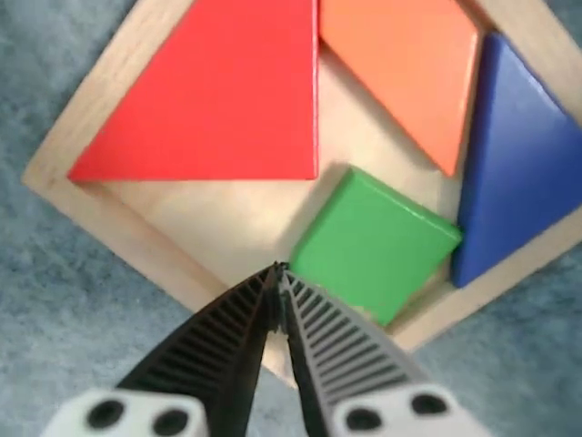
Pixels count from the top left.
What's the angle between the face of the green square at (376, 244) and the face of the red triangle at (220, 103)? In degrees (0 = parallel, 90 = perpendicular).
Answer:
2°
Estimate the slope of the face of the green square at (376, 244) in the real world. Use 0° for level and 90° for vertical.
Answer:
2°
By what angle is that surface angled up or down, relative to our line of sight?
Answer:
down by 29°
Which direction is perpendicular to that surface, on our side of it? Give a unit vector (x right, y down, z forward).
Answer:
[-0.09, 0.43, -0.90]
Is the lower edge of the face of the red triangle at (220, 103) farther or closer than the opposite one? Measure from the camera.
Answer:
farther
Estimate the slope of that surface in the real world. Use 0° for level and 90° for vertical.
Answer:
0°
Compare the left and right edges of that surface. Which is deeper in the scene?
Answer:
the left edge
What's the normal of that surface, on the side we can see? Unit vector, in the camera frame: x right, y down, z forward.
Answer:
[-0.08, 0.40, -0.91]
